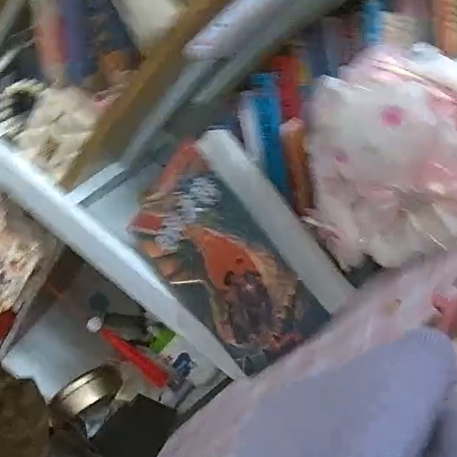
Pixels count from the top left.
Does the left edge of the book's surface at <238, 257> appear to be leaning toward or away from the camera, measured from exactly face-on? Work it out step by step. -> Normal (right, down, forward): x=-0.63, y=0.35, z=-0.69
Result: Away
